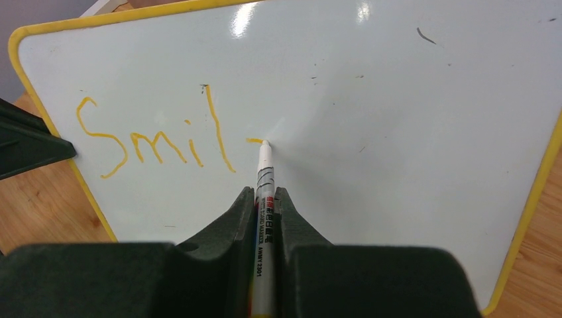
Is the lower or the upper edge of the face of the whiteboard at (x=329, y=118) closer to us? The upper edge.
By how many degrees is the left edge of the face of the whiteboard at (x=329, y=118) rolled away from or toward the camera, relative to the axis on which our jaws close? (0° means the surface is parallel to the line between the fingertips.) Away from the camera by 8 deg.
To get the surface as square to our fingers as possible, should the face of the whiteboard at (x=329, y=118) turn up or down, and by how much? Turn it down by 21 deg.
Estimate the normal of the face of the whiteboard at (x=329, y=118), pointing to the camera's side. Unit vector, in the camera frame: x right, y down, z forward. (-0.14, 0.48, -0.86)
